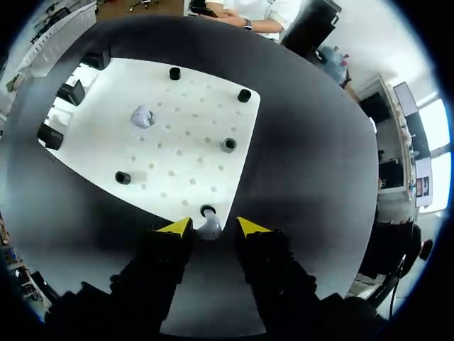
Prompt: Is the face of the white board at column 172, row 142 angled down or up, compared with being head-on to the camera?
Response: up

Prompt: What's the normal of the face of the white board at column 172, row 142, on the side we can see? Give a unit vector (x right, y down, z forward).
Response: [0.23, -0.13, -0.96]

